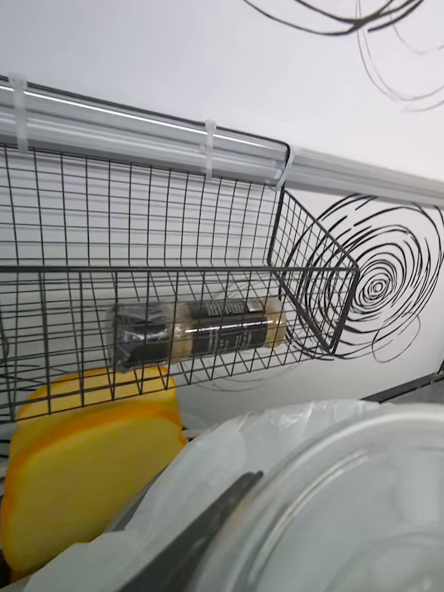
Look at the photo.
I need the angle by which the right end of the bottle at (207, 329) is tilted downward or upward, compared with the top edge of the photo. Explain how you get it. Ends: right (286, 320); left (109, 339)
Result: 6° upward.
